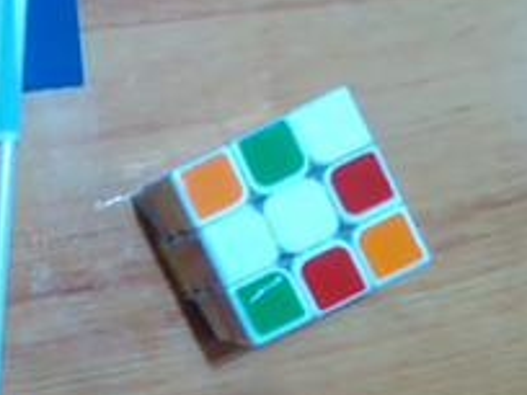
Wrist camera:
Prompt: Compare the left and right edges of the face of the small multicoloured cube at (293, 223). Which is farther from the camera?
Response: Right.

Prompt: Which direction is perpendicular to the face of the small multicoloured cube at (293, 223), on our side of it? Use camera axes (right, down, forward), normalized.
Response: (0.26, -0.07, -0.96)

